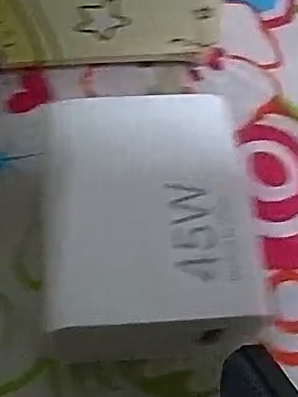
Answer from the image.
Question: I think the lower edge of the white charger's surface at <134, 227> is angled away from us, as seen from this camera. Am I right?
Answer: no

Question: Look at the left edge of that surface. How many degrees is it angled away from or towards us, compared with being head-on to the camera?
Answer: 4° towards

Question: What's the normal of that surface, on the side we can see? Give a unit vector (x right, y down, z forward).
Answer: [0.08, -0.50, -0.86]

